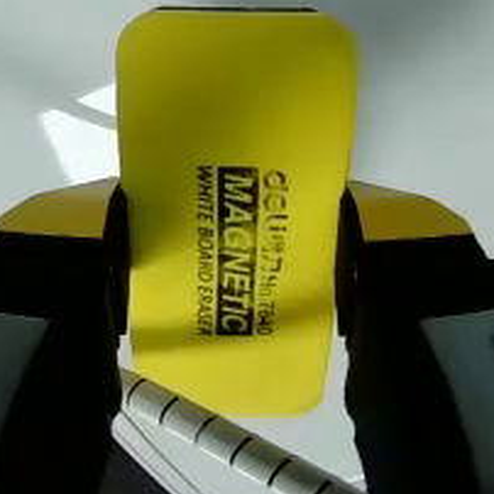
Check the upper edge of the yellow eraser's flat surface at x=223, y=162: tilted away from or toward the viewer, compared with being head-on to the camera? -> Toward
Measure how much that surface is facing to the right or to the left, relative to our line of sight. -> 3 degrees left
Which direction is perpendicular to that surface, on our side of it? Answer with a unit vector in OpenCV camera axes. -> [0.00, 0.45, -0.89]
